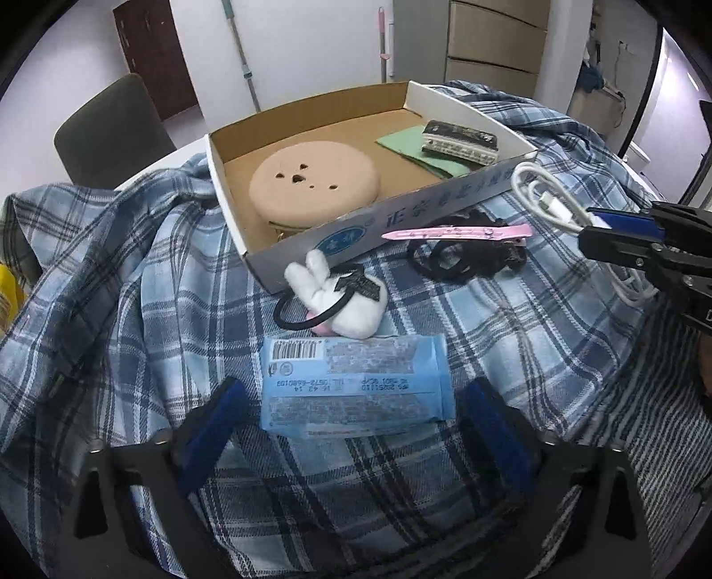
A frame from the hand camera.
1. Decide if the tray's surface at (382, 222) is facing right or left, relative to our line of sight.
Right
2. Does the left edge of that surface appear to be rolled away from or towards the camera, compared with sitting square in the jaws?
Towards the camera
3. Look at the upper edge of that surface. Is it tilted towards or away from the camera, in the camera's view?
Towards the camera
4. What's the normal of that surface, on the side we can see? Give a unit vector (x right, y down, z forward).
[0.50, 0.76, -0.42]
